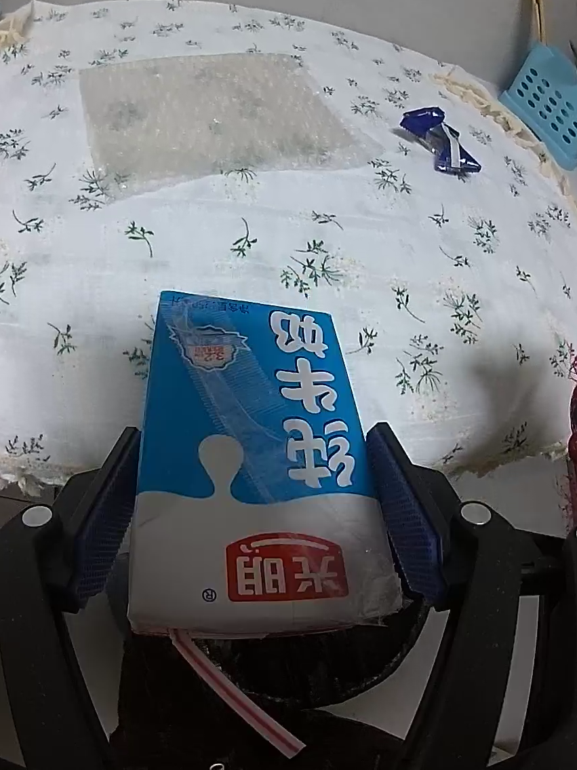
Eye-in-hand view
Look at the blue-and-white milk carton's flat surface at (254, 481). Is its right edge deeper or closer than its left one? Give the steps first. Normal (right, down, forward): (0.26, -0.57, -0.78)
Result: Deeper
